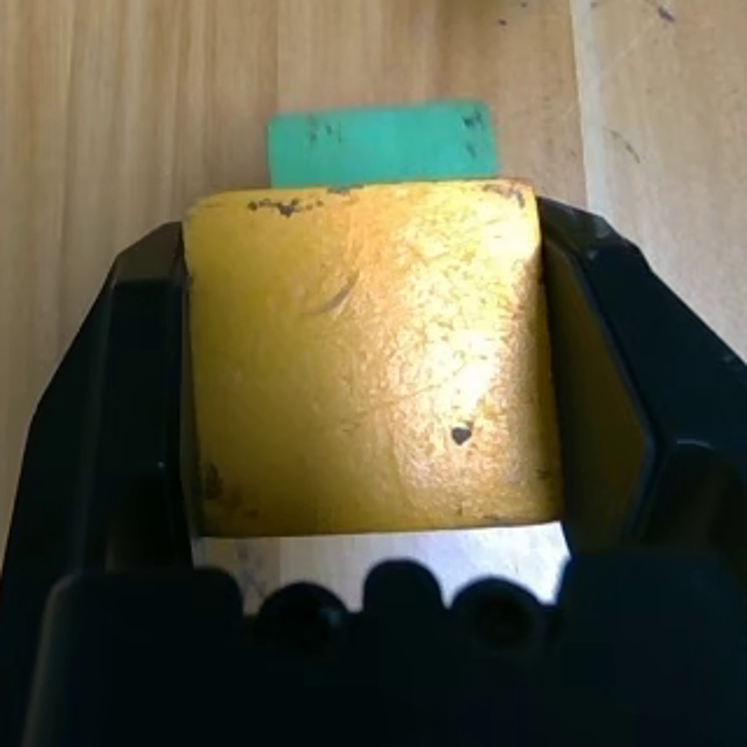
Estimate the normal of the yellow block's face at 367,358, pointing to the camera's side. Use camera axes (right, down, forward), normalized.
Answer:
(0.05, 0.03, -1.00)
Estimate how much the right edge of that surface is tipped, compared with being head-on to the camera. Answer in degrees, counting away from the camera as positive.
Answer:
3
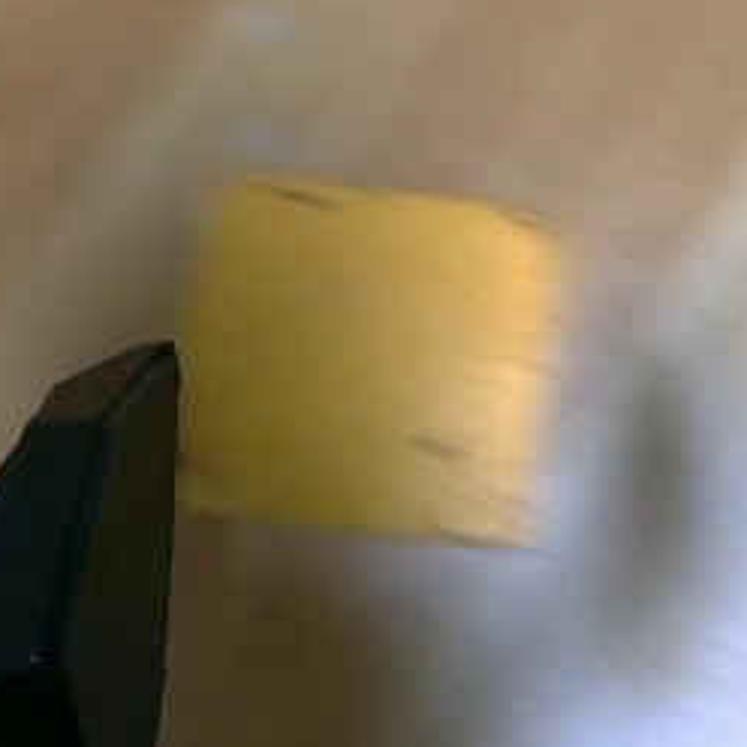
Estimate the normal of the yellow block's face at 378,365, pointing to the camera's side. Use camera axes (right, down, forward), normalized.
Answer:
(0.01, -0.10, -0.99)
